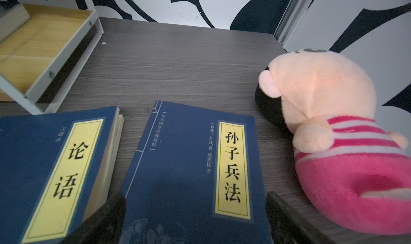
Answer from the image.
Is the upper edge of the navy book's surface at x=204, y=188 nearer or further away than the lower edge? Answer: further away
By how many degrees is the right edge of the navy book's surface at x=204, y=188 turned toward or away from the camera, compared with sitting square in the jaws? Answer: 6° away
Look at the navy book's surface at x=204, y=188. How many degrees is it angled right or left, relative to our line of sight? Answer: 9° right
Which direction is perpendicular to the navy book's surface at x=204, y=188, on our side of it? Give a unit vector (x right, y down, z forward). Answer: x=0.16, y=-0.57, z=-0.81
